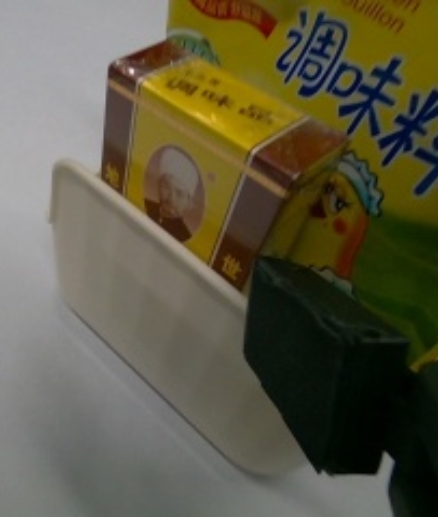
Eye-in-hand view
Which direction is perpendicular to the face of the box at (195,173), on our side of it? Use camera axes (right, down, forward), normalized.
x=-0.56, y=0.47, z=-0.68
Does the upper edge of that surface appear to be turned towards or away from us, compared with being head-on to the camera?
Towards.
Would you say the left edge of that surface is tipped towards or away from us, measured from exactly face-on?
Away.
